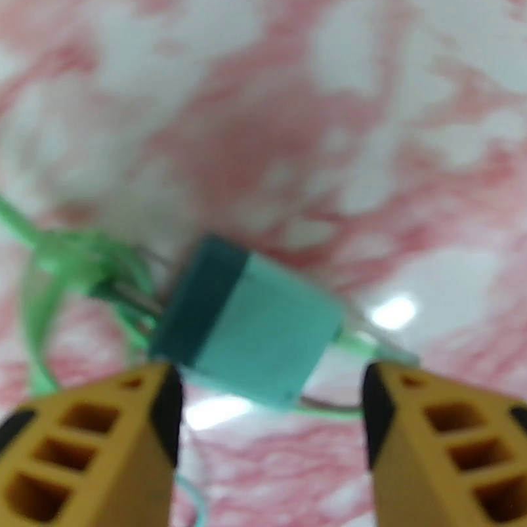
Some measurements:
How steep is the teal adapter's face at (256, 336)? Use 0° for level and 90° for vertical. 9°
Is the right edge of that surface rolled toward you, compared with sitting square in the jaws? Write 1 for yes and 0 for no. 0
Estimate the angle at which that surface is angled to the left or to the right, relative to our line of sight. to the right by 11°
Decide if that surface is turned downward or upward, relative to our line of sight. downward
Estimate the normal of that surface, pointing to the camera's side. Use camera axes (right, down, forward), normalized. x=0.18, y=0.24, z=-0.95
